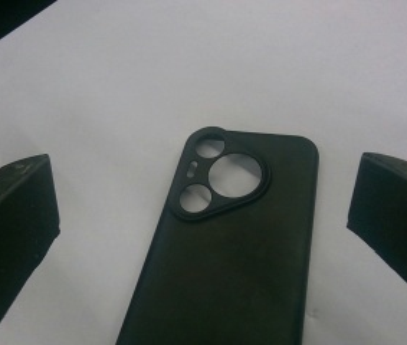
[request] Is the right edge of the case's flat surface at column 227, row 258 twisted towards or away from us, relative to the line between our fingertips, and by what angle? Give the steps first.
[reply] Normal (right, down, forward): x=-0.18, y=-0.54, z=-0.82
Line between the fingertips: x=1.00, y=0.01, z=0.08
Result: towards us by 14 degrees
